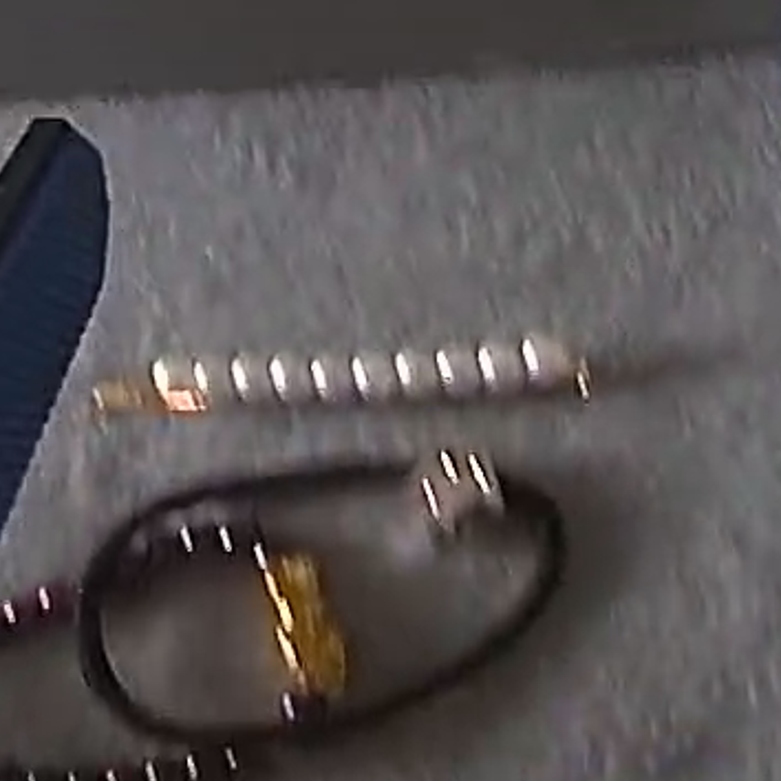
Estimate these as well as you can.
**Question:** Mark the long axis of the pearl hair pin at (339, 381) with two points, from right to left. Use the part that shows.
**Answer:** (589, 362) and (90, 387)

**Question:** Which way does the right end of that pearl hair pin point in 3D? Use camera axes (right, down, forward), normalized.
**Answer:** x=0.95, y=-0.06, z=-0.30

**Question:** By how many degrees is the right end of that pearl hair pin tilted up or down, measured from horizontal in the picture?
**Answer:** up by 3 degrees

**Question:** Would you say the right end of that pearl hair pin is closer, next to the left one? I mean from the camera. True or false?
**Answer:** true

